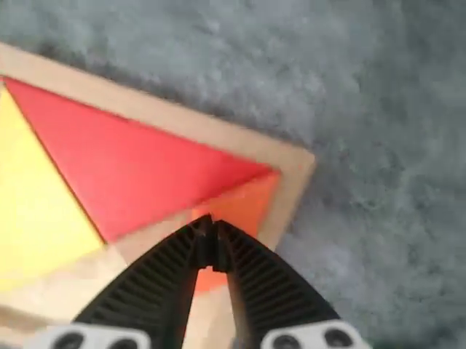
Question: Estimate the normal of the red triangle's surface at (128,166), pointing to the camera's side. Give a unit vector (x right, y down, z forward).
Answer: (0.01, 0.25, -0.97)

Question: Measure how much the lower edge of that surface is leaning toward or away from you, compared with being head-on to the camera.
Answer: 14 degrees away from me

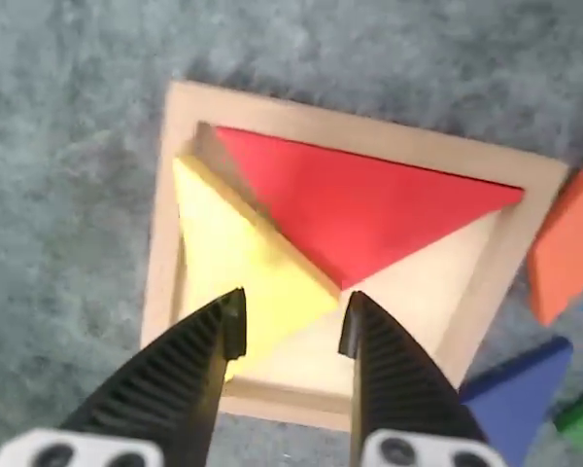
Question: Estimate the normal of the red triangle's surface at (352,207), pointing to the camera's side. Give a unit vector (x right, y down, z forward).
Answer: (0.02, 0.40, -0.92)

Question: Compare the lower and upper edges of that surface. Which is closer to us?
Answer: the upper edge

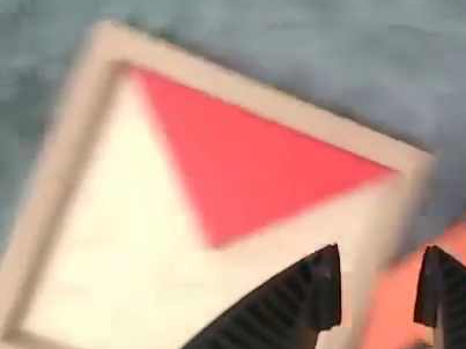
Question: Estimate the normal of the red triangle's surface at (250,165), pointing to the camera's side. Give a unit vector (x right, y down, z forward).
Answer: (-0.17, 0.04, -0.98)

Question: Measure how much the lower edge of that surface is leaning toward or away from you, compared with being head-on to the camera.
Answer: 1 degree away from me

